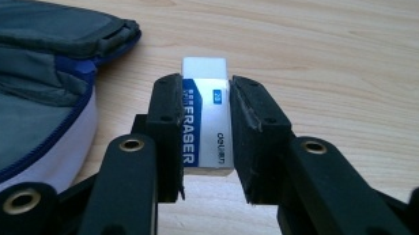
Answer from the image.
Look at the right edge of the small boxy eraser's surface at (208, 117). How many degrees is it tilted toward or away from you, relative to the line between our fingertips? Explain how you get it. Normal (right, down, forward): x=0.15, y=-0.44, z=-0.89
Line between the fingertips: x=1.00, y=0.00, z=0.10
Result: Away from me by 3 degrees.
